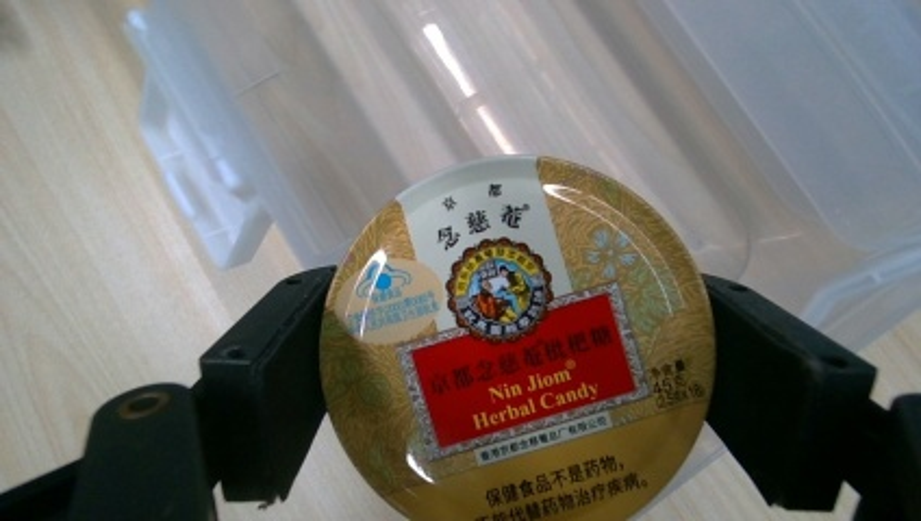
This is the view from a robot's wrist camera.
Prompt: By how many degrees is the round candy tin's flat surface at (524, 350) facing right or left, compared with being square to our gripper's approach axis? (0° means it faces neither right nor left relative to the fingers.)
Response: 1° left

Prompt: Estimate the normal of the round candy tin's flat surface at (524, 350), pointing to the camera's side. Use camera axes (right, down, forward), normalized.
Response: (-0.01, -0.02, -1.00)

